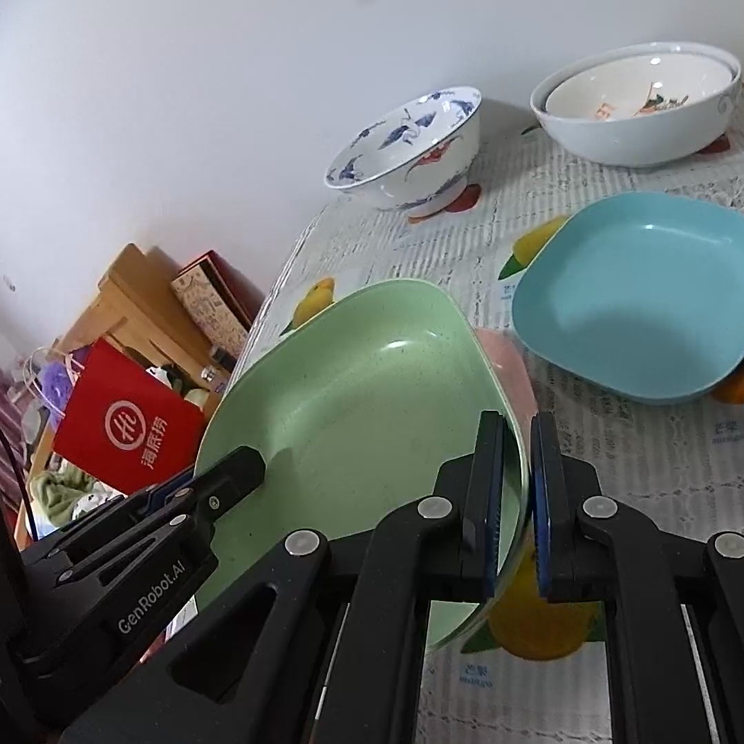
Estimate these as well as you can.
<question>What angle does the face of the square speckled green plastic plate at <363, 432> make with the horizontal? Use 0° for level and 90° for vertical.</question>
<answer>10 degrees</answer>
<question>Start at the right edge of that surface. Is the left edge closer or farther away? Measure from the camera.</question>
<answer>farther away</answer>
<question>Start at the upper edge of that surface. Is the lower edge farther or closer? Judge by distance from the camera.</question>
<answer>closer</answer>
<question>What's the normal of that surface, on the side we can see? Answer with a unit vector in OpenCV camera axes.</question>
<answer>x=-0.61, y=-0.36, z=-0.70</answer>
